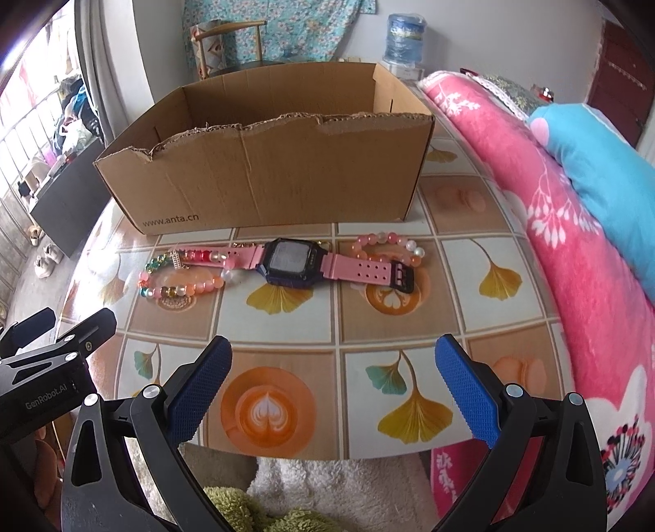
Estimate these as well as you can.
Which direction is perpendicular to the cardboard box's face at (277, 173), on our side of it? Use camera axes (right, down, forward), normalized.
[0.03, 0.84, -0.54]
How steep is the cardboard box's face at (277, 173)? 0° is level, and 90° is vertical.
90 degrees.
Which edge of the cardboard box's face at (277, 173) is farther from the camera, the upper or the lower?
The lower edge.
